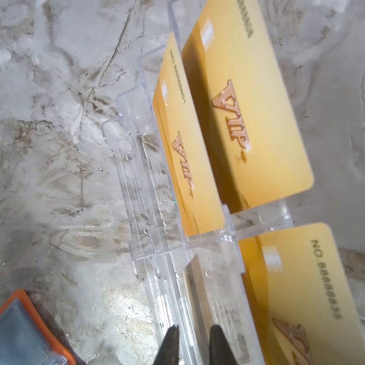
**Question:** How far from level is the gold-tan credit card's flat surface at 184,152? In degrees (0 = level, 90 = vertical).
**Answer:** 59°.

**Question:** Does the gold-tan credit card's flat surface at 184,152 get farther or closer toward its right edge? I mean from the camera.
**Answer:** Closer.

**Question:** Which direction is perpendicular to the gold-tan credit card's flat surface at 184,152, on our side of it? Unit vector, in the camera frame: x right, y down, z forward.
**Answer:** [-0.92, 0.17, -0.35]

